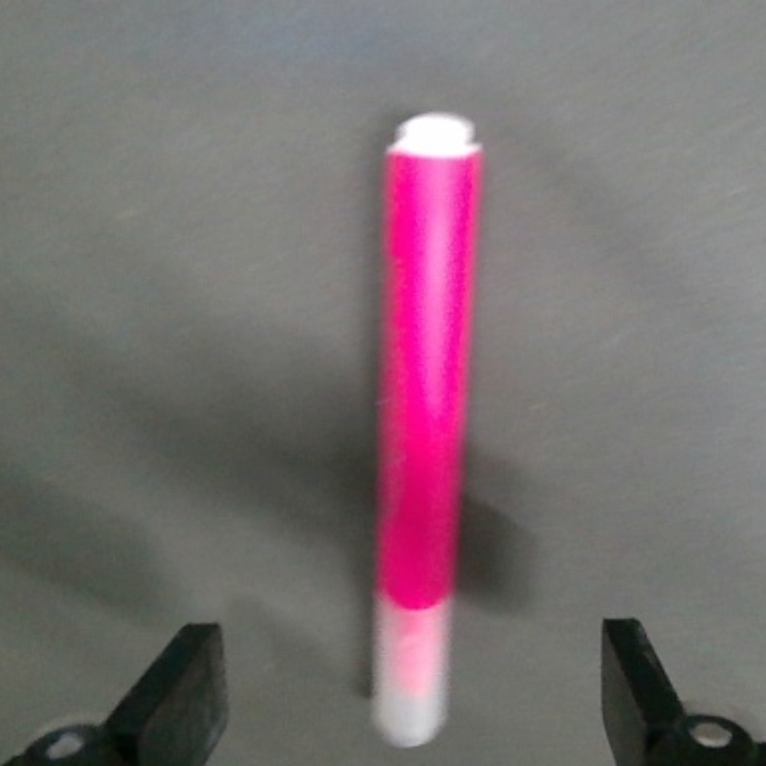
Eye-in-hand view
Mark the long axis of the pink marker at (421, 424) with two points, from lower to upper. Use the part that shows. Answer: (404, 745) and (437, 113)
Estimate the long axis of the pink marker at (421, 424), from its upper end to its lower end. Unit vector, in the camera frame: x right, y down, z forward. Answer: x=-0.03, y=0.94, z=0.34
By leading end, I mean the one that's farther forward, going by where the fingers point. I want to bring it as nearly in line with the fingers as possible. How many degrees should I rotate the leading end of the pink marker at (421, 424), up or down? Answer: turn it up by 75 degrees
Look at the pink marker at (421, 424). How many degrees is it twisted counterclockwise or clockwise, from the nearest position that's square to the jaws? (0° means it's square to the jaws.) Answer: clockwise by 5 degrees
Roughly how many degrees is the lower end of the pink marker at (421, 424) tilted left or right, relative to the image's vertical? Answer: left by 3 degrees
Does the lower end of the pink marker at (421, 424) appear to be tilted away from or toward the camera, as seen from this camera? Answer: away
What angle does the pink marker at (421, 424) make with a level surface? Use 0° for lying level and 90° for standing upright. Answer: 3 degrees
